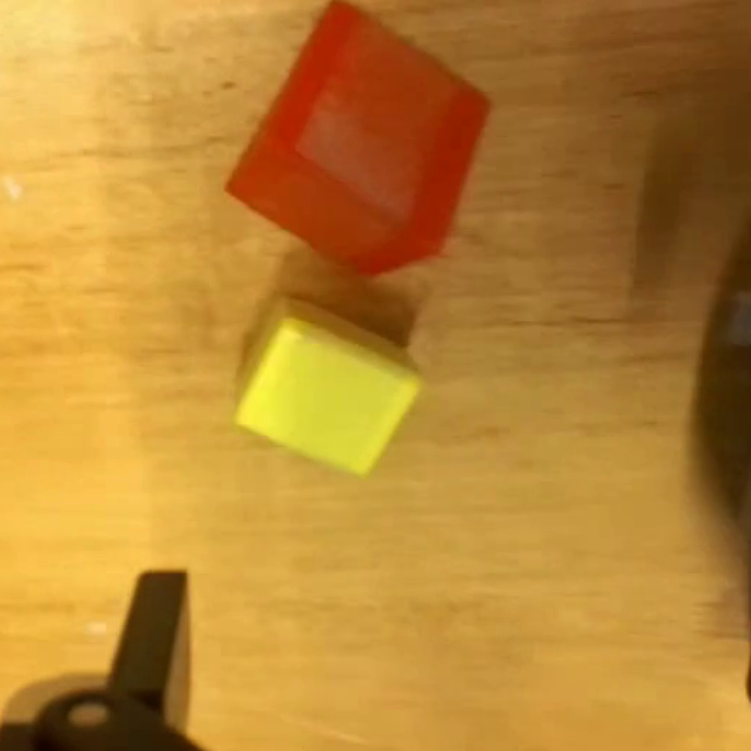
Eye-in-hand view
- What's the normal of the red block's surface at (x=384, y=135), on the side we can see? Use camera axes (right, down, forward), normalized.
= x=0.52, y=-0.42, z=-0.75
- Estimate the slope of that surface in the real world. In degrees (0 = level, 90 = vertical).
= 60°
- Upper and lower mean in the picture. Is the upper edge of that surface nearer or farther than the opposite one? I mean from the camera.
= Farther
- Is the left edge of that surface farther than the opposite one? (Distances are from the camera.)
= No
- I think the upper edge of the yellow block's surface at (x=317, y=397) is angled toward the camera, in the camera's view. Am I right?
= Yes
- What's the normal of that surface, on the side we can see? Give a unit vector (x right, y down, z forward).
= x=0.09, y=0.40, z=-0.91
